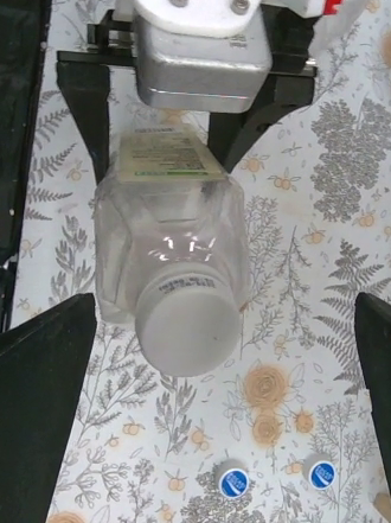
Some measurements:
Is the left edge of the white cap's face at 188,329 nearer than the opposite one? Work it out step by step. Normal (right, down, forward): [0.13, 0.42, -0.90]
Result: Yes.
